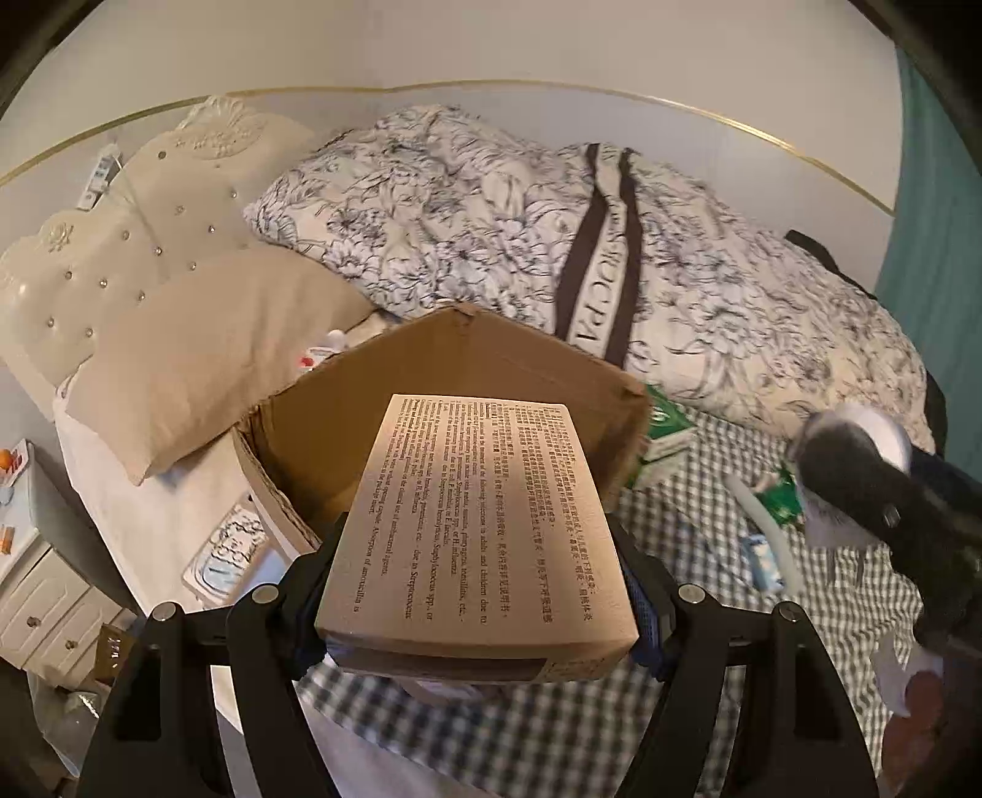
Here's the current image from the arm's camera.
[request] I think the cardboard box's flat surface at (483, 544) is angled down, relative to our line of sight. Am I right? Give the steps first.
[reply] Normal (right, down, forward): x=0.04, y=-0.86, z=-0.52
Result: nope
